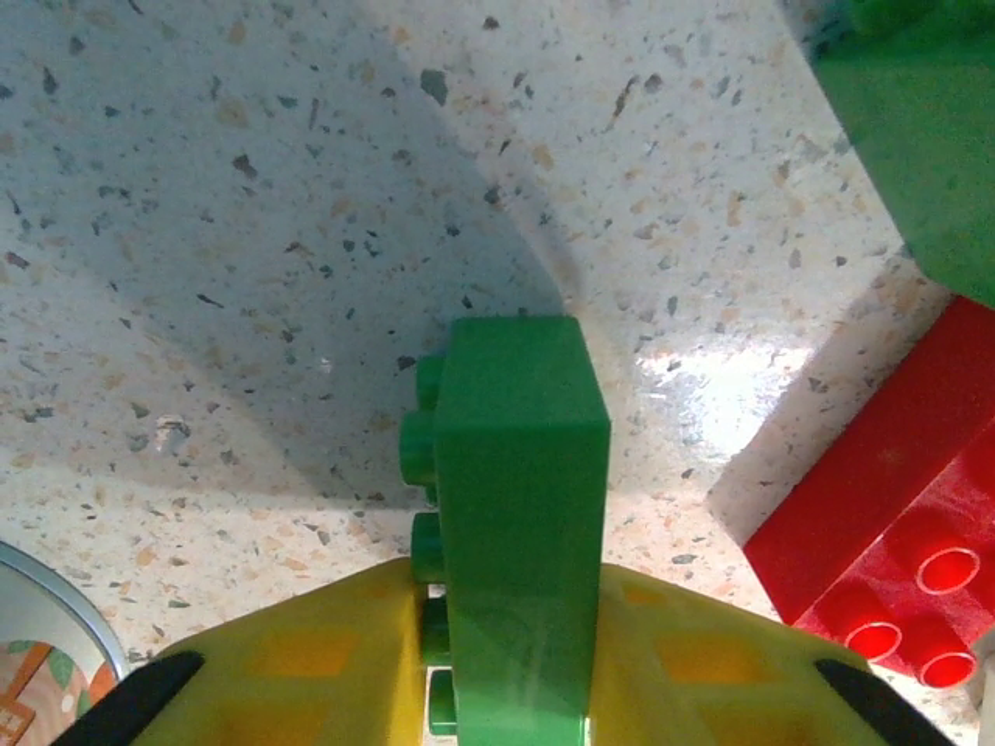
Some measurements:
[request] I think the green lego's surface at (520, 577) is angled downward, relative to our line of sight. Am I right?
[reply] yes
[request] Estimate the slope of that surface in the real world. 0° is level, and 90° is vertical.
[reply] 3°
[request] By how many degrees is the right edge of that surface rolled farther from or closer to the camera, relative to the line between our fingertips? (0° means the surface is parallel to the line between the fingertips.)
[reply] 0°
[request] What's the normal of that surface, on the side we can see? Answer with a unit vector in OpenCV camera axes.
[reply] [-0.02, 0.42, -0.91]
